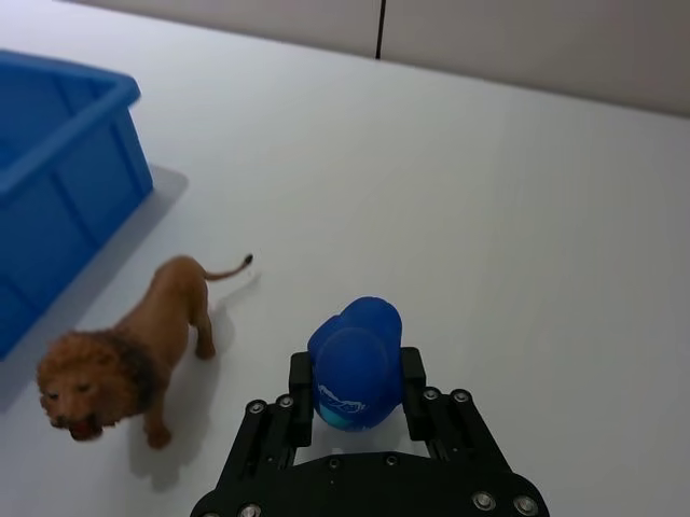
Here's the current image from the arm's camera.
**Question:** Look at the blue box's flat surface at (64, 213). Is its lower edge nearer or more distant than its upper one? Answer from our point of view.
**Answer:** more distant

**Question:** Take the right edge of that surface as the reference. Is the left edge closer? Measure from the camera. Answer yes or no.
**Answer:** yes

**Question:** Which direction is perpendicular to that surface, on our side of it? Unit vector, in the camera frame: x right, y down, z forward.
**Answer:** x=0.96, y=0.27, z=-0.07

